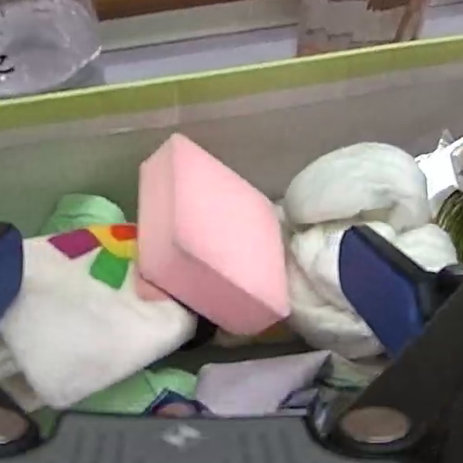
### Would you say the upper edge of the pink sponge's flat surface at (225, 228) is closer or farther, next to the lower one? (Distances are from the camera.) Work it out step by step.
Normal (right, down, forward): (0.63, -0.48, -0.60)
Result: Farther.

